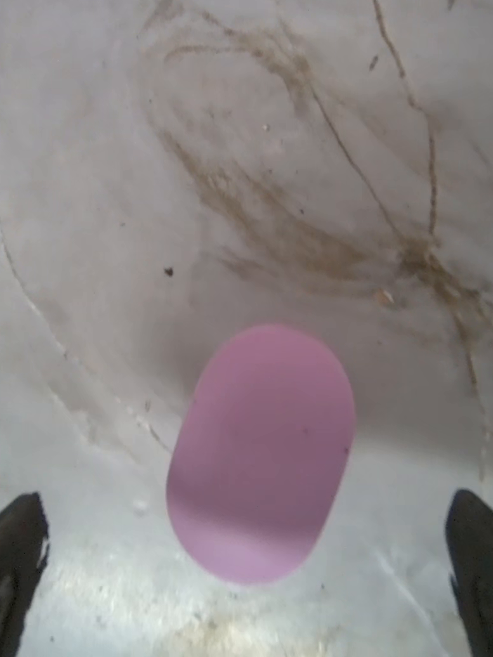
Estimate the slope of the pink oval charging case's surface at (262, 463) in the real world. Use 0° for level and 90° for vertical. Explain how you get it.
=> Normal (right, down, forward): x=-0.17, y=0.11, z=-0.98
Up: x=-0.13, y=0.09, z=-0.99
Result: 2°.
